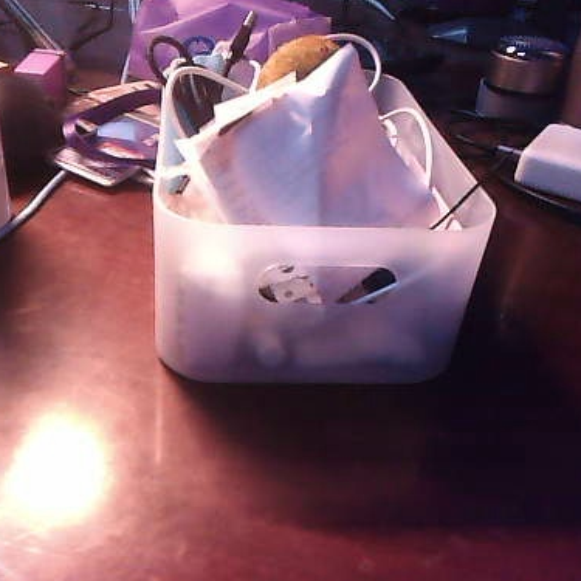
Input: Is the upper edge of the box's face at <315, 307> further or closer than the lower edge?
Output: Closer
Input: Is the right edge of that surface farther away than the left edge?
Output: Yes
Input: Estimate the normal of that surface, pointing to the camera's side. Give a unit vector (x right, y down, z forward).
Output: [0.12, 0.54, -0.83]
